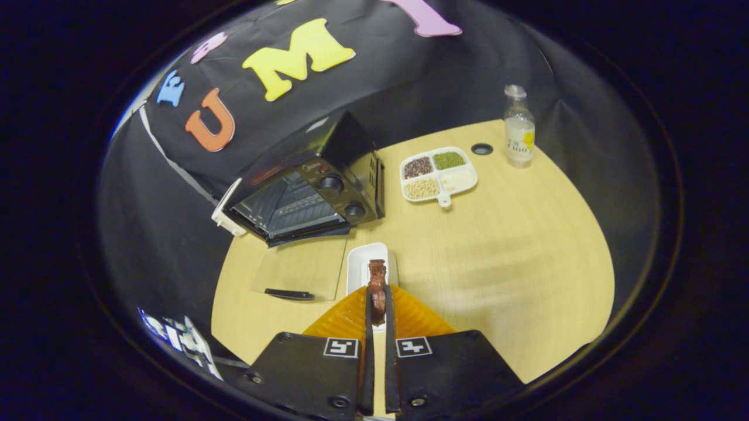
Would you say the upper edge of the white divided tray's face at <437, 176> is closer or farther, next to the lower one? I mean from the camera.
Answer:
Farther
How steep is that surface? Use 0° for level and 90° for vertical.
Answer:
2°
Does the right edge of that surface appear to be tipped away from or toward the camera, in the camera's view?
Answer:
Toward
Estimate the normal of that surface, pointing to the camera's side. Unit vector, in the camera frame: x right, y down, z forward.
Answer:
x=-0.43, y=-0.56, z=-0.71
